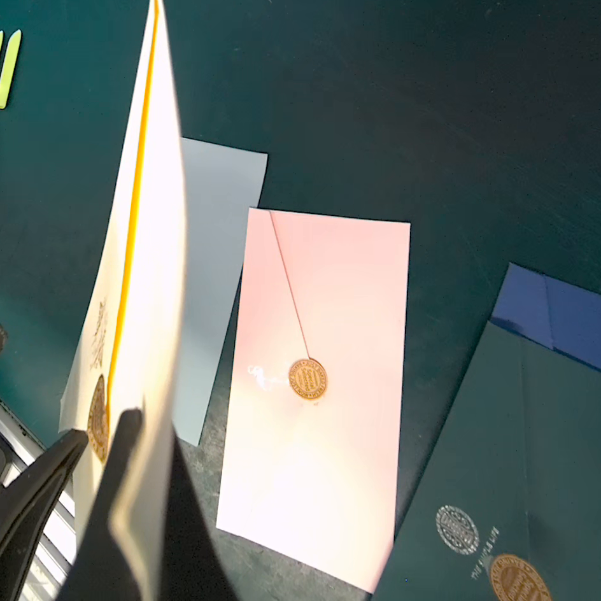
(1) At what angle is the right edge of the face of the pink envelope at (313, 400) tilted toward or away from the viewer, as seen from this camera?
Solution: toward by 4 deg
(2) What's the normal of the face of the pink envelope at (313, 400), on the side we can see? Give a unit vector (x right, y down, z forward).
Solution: x=-0.07, y=0.01, z=-1.00
